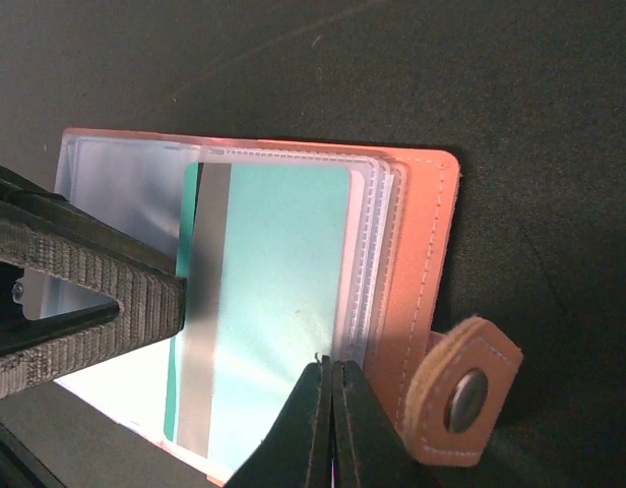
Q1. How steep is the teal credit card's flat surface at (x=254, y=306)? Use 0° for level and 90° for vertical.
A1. 5°

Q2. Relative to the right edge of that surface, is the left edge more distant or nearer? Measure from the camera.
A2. More distant

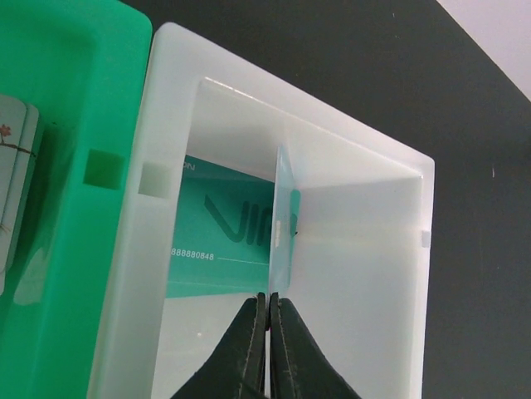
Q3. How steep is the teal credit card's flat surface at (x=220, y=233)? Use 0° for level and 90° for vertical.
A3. 4°

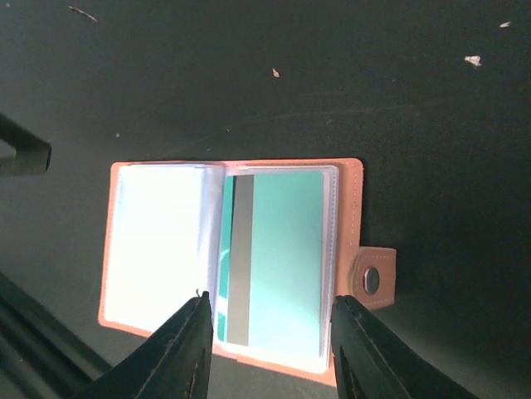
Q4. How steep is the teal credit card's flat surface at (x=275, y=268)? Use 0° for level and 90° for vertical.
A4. 1°

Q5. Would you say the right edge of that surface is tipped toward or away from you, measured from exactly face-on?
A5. Toward

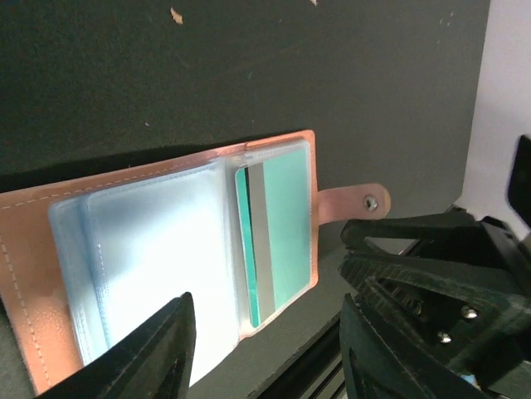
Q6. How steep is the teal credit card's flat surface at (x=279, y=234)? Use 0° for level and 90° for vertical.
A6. 1°

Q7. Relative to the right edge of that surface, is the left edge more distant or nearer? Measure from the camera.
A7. Nearer

